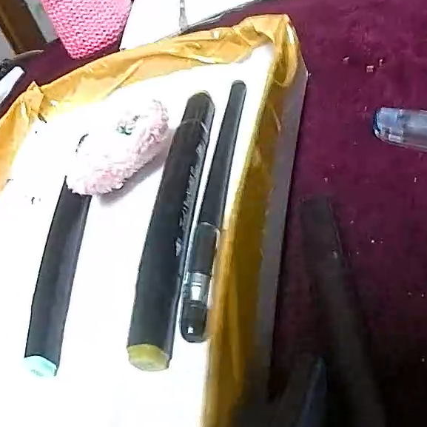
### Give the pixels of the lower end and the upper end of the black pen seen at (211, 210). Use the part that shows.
(189, 341) and (243, 81)

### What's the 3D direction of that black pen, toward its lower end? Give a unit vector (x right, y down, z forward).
(-0.15, 0.77, -0.62)

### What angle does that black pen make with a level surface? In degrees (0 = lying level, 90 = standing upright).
0 degrees

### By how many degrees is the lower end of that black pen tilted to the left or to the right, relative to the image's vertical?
left by 12 degrees

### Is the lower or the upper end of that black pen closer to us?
lower

